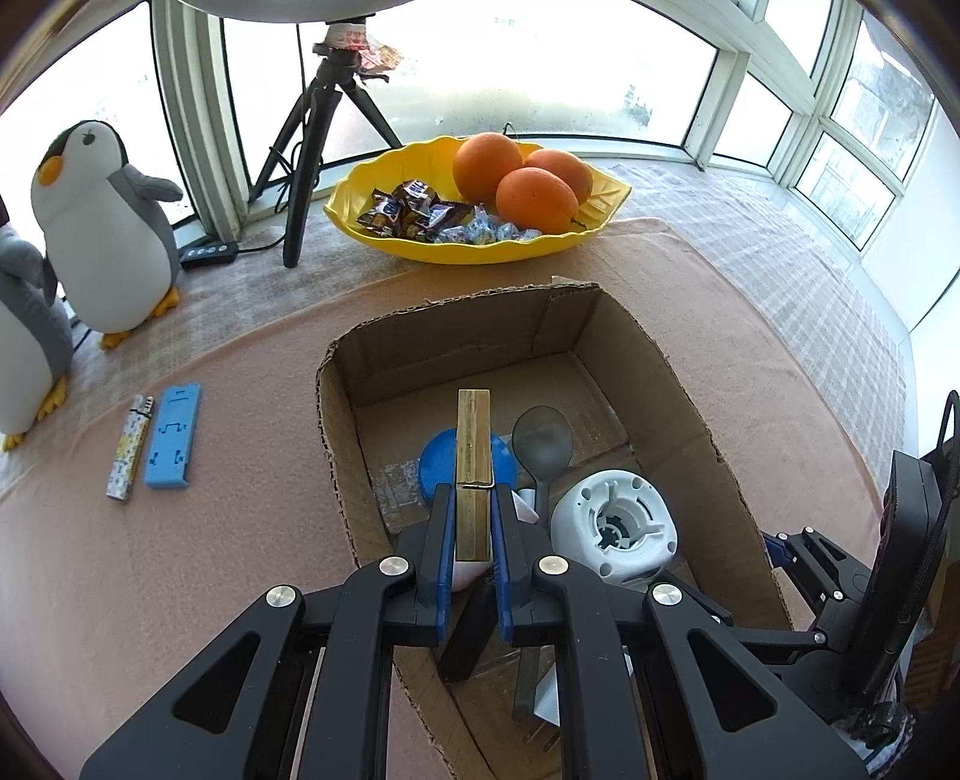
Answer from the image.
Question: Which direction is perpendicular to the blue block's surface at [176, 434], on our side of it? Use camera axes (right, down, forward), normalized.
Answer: x=0.12, y=-0.58, z=-0.81

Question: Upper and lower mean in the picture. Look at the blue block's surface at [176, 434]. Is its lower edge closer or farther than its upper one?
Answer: closer

